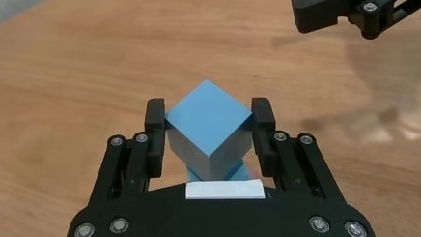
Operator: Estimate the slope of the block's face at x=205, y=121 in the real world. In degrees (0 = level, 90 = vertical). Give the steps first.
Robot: Normal (right, down, forward): [-0.04, -0.53, -0.85]
Up: [-0.15, -0.56, -0.82]
Result: 7 degrees
